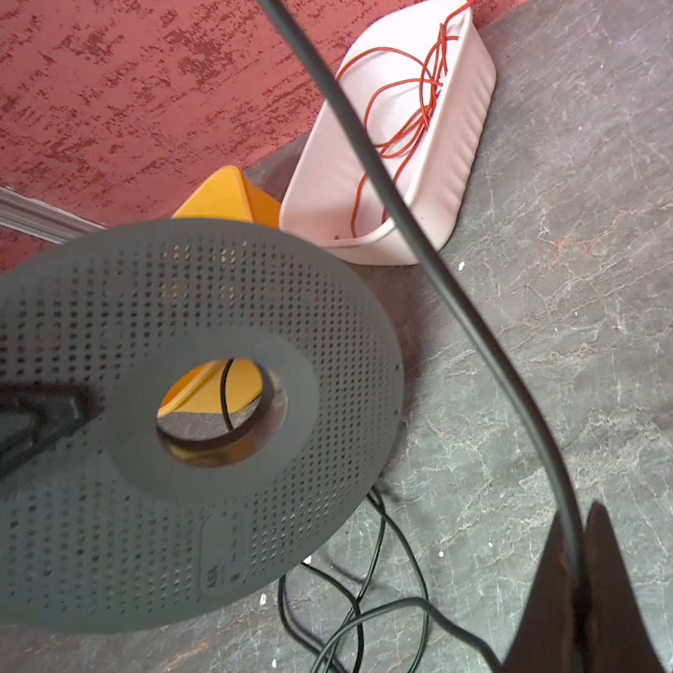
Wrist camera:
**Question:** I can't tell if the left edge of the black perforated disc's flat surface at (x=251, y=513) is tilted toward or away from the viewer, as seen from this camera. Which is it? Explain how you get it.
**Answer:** Normal (right, down, forward): x=0.29, y=0.09, z=-0.95
Result: Toward.

